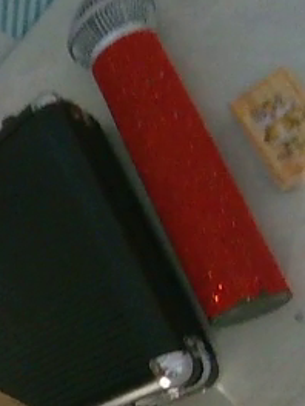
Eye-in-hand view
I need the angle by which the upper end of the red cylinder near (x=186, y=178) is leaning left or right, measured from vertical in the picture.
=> 26° left
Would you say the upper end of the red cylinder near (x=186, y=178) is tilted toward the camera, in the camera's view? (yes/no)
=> no
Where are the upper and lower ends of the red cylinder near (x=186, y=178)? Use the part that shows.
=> (x=117, y=39) and (x=254, y=316)
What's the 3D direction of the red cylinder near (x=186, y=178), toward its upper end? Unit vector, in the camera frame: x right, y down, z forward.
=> (-0.39, -0.84, 0.39)
